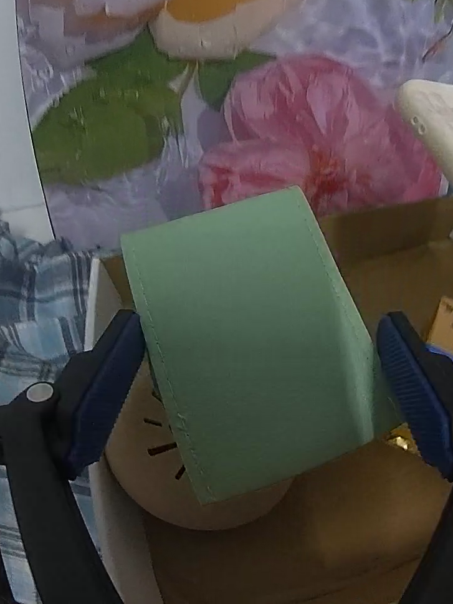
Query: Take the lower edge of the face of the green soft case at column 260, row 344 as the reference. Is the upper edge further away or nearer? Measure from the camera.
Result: further away
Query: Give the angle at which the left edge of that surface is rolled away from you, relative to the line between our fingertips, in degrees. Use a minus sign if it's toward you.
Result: -3
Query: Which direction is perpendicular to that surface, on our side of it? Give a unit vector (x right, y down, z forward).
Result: [-0.01, -0.31, -0.95]
